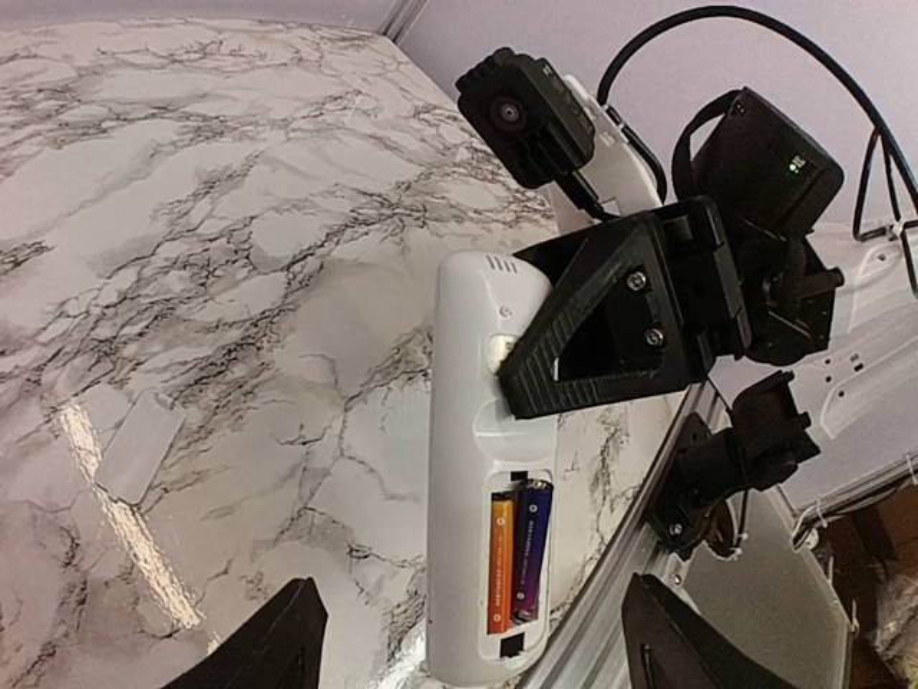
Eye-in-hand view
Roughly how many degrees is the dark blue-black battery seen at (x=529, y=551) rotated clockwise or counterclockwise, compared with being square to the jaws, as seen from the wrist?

6° CW

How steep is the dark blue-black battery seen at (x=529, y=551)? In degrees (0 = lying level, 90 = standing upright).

28°

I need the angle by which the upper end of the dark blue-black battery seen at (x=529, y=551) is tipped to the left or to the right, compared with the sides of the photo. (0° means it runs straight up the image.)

5° right

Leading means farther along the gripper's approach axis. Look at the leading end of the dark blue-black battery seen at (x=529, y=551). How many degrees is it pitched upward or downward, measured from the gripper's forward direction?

60° up

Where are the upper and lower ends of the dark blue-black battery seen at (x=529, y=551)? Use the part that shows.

(x=535, y=479) and (x=522, y=622)

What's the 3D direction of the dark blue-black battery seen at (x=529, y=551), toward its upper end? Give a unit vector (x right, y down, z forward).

[0.07, -0.99, 0.12]

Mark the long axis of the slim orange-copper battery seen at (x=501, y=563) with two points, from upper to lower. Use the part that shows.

(x=503, y=492) and (x=498, y=634)

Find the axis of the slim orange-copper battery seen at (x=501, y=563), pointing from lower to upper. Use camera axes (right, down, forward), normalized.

[0.03, -0.99, 0.13]

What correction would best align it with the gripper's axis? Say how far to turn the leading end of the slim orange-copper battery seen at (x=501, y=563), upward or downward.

turn it 60° down

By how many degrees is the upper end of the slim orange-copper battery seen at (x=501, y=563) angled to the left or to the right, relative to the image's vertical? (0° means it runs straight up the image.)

2° right

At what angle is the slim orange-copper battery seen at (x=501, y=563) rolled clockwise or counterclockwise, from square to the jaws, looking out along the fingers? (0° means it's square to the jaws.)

3° CW

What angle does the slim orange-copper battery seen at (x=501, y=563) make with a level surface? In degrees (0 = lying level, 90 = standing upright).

27°

